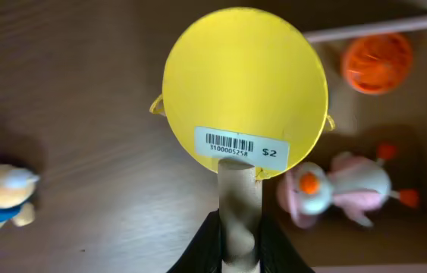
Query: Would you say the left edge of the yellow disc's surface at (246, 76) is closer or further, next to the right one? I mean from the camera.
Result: further
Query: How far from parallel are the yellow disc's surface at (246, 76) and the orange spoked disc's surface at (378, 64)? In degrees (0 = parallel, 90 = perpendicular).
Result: 12 deg
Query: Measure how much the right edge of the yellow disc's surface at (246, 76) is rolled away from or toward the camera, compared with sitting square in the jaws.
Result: toward the camera by 16 deg
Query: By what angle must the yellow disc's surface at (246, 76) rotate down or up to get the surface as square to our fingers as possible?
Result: turn it down by 7 deg
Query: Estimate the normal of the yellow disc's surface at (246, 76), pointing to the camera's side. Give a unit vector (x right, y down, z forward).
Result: [-0.38, 0.31, -0.87]
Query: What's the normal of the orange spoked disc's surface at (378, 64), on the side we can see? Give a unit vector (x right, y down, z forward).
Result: [-0.18, 0.34, -0.92]
